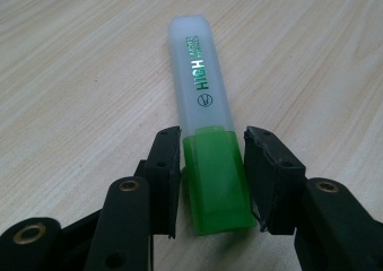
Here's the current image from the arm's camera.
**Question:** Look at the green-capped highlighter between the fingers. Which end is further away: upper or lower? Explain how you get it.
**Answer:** Ends: upper x=186, y=16; lower x=224, y=231
Axis, lower to upper (right, down, forward): x=-0.13, y=-0.89, z=0.43
Result: Upper.

